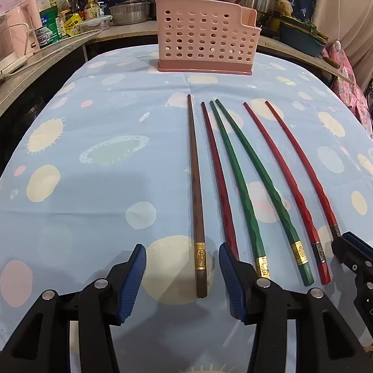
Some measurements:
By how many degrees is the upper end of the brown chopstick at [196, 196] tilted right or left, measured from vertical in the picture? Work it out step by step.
Ends: upper [188, 95]; lower [201, 298]
Result: left by 4°

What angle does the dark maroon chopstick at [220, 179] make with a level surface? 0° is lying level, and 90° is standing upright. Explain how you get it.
Ends: upper [202, 102]; lower [232, 258]
Axis, lower to upper (right, down, forward): x=-0.06, y=-0.84, z=0.53
Up: x=0.04, y=-0.54, z=-0.84
Result: 0°

